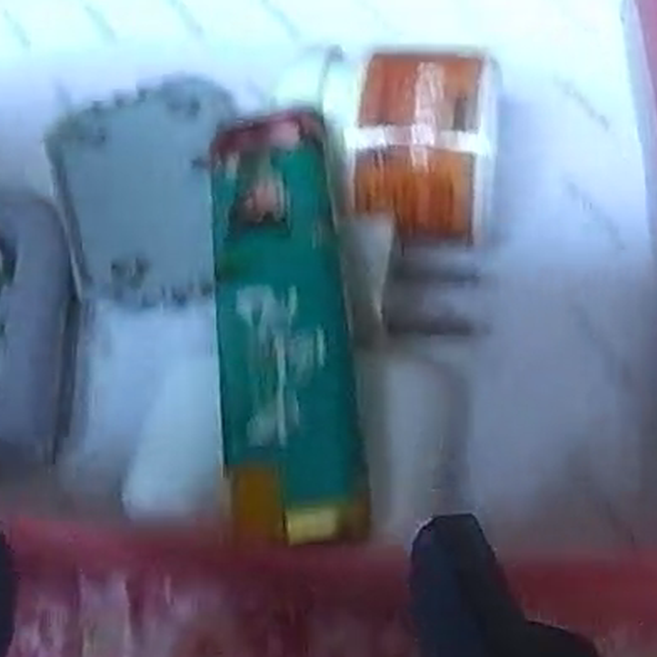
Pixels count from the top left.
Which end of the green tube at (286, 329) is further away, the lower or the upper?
Upper
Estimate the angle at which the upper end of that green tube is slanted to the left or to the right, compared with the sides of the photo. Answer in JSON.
{"direction": "left", "degrees": 5}
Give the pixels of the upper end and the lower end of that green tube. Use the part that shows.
(267, 111) and (304, 547)
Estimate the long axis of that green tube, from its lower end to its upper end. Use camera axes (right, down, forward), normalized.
x=-0.09, y=-0.91, z=0.40
